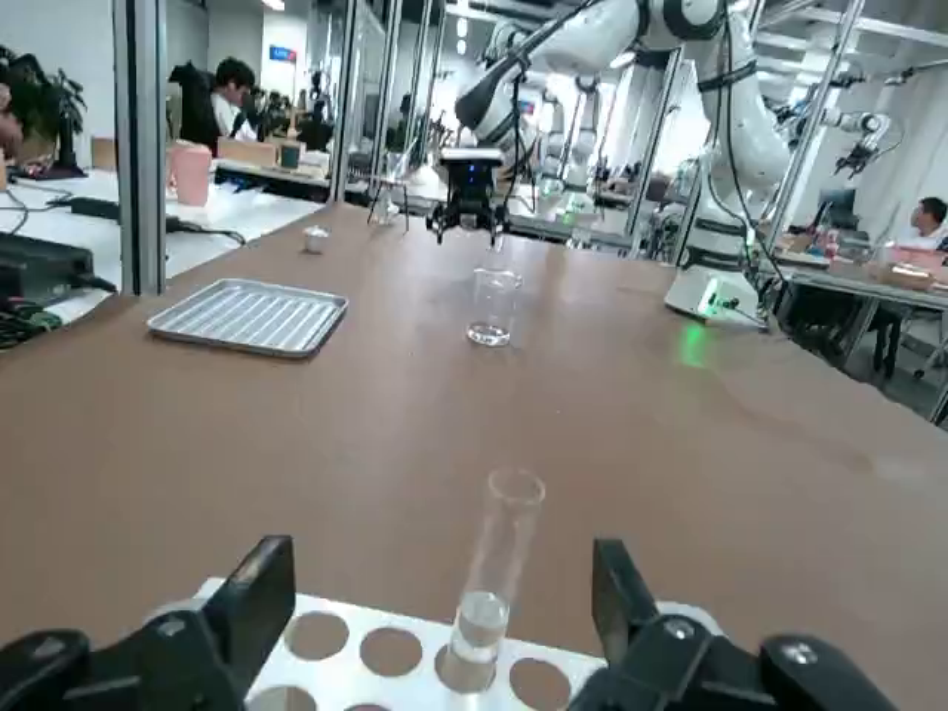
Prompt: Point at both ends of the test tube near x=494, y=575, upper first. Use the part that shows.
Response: x=523, y=469 and x=461, y=692

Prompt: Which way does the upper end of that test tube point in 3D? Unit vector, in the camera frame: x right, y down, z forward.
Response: (0.19, -0.90, -0.39)

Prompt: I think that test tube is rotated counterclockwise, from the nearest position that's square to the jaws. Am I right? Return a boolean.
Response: False

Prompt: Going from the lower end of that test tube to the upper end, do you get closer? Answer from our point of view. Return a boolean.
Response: True

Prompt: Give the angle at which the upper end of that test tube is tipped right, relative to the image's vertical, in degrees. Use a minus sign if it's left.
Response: 16

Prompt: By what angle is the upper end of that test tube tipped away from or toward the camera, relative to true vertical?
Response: 3° toward

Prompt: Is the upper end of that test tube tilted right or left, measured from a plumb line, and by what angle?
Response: 2° right

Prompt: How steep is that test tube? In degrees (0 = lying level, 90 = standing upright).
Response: 87°

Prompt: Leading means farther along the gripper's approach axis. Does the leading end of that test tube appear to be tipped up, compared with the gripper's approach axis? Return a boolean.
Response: False

